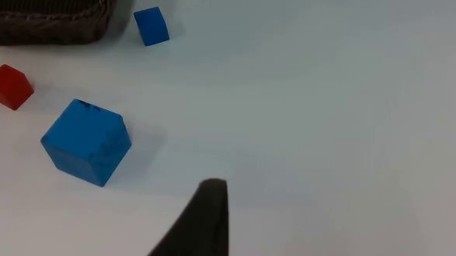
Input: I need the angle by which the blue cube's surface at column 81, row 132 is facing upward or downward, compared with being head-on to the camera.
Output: up by 35°
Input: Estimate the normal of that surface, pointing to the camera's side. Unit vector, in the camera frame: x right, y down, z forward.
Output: (-0.02, -0.55, -0.83)
